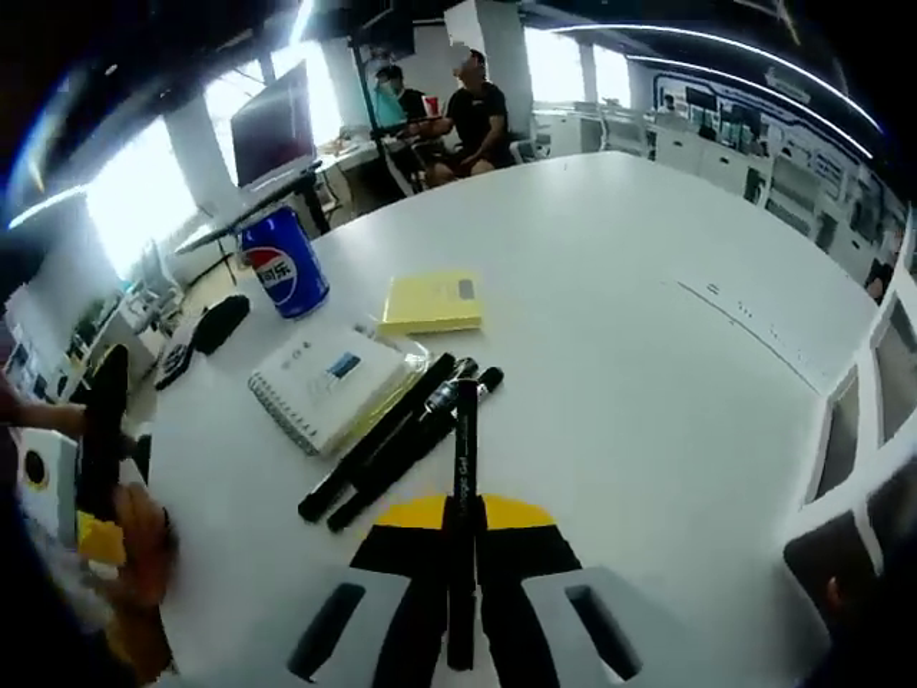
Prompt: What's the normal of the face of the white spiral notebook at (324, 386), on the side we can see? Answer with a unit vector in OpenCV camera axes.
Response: x=-0.14, y=-0.70, z=-0.70

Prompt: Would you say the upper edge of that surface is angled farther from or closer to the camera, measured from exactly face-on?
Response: farther

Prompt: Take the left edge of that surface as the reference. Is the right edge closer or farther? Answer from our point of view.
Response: closer

